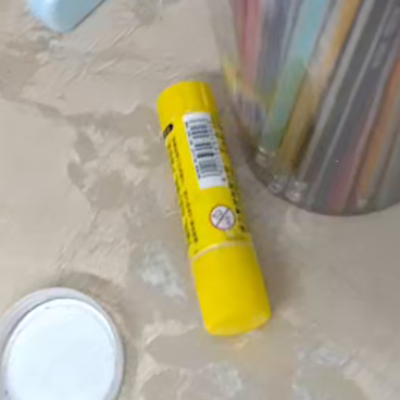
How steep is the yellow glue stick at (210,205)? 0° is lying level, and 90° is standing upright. 3 deg
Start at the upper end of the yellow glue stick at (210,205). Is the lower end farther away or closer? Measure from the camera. closer
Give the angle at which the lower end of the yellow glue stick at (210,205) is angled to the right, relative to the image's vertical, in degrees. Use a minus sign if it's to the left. 15
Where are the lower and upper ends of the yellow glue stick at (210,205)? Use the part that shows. (243,332) and (178,83)
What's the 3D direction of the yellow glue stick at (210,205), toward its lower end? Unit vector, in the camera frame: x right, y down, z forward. x=0.24, y=0.89, z=-0.40
